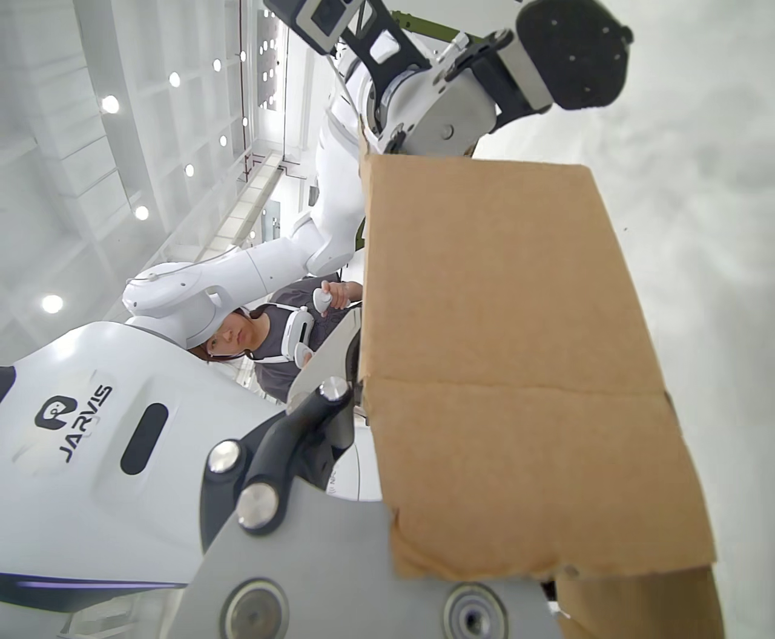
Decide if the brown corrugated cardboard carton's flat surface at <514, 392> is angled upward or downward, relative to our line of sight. up
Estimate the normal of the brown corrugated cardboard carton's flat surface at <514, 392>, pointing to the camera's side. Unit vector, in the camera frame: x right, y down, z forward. (0.07, -0.44, -0.90)
